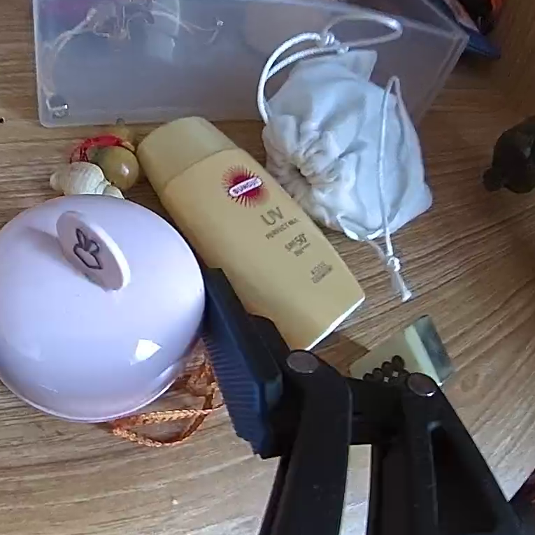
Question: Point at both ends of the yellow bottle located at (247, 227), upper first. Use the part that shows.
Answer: (155, 128) and (334, 329)

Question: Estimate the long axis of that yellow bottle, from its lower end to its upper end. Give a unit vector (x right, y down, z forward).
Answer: x=-0.65, y=-0.74, z=0.20

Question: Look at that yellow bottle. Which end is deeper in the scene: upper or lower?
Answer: The upper end

